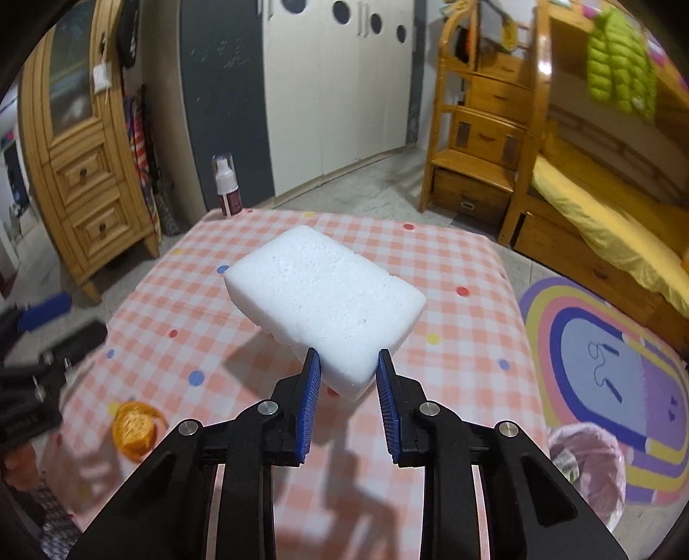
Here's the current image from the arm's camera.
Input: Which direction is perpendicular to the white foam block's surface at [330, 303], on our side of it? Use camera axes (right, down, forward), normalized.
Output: x=0.07, y=-0.67, z=-0.74
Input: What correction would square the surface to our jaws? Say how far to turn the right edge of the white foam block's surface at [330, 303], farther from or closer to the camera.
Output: Turn it 4° closer to the camera.
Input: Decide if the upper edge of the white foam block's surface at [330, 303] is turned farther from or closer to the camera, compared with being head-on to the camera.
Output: Farther.
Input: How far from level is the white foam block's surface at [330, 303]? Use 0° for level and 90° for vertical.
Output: 7°.
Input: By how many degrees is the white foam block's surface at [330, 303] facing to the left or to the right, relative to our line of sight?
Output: 2° right.
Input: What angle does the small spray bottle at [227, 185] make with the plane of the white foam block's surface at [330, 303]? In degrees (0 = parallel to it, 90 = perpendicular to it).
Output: 73°.
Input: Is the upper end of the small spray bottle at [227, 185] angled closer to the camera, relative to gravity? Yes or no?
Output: No.
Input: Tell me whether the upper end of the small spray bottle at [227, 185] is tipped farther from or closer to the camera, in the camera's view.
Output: Closer.
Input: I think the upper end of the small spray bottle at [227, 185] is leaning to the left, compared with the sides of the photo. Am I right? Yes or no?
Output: Yes.
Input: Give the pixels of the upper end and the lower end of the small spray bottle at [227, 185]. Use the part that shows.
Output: [221, 154] and [234, 215]
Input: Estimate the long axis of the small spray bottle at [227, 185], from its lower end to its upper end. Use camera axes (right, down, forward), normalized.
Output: x=-0.08, y=-0.83, z=-0.55
